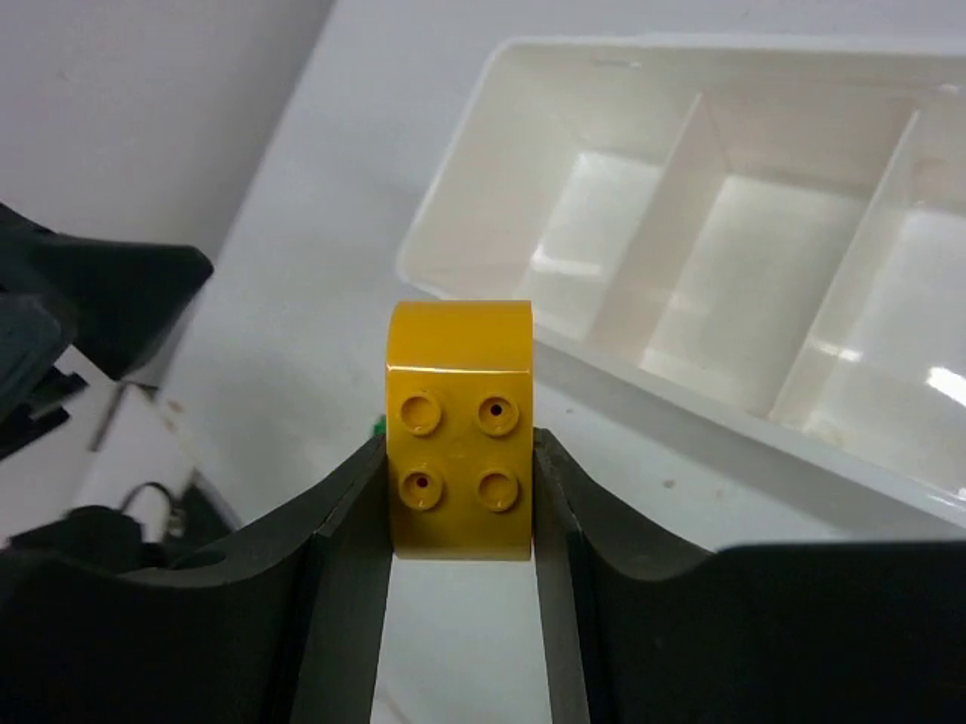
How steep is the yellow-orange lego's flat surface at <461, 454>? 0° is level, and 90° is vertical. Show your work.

Normal (right, down, forward): (-0.05, 0.08, -1.00)
Up: (-0.59, -0.23, -0.77)
Result: 38°

